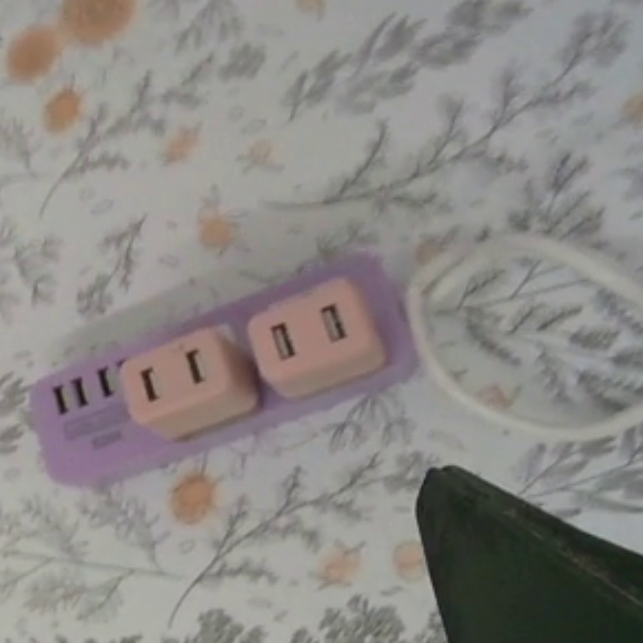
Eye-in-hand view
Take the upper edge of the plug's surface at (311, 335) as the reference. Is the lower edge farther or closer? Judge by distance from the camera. Closer
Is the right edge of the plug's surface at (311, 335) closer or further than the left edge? Closer
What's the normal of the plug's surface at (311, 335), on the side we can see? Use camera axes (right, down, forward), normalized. (-0.16, -0.18, -0.97)
